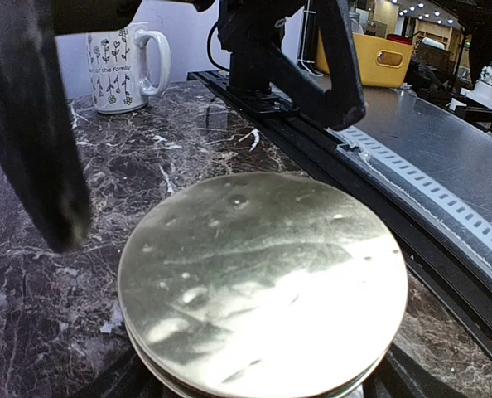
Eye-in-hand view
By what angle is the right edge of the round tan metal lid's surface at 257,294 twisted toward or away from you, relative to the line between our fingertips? Away from me by 3°.
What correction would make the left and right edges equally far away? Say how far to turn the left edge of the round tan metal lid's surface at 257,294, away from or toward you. Turn it away from me by 2°.
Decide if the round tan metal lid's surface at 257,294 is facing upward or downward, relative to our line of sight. Upward.
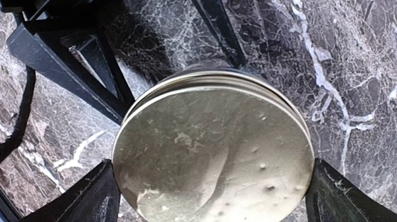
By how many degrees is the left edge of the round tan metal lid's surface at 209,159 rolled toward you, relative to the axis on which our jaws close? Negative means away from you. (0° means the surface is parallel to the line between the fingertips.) -2
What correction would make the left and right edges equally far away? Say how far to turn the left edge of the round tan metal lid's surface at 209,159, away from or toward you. Turn it toward me by 3°.
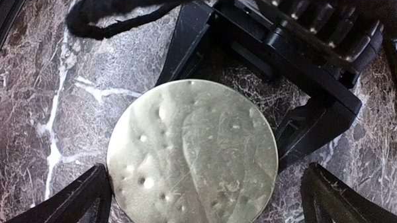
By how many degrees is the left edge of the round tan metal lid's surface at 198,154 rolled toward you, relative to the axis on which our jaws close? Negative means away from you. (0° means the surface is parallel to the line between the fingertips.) 5
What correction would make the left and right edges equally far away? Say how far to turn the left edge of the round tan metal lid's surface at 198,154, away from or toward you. Turn it away from me by 2°.
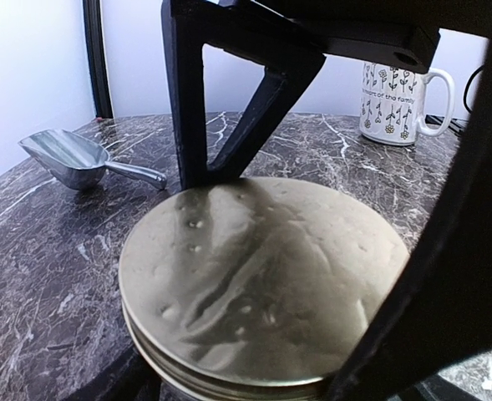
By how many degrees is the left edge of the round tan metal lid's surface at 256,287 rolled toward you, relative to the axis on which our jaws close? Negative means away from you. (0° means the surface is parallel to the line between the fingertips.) 2
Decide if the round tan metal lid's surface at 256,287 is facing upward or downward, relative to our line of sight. Upward.
